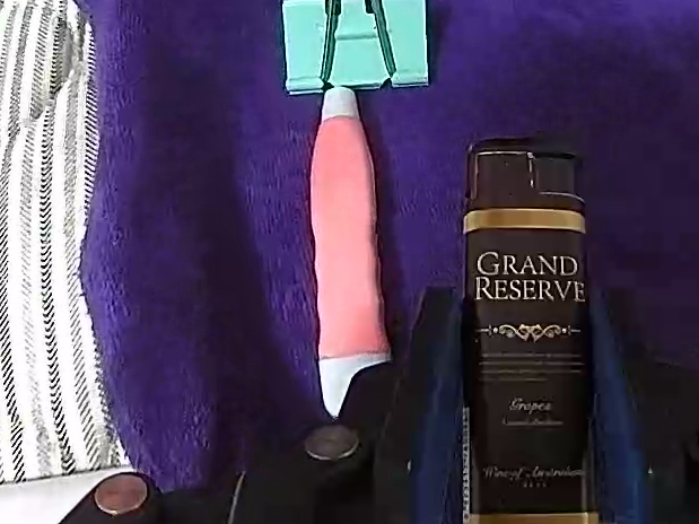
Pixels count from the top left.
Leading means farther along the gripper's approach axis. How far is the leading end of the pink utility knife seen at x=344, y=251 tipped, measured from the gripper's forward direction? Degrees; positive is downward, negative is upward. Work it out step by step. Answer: Ends: upper x=337, y=87; lower x=358, y=414
Axis, lower to upper (right, down, forward): (-0.06, -0.92, 0.39)
Fingers: (0.22, -0.44, 0.87)
Result: -42
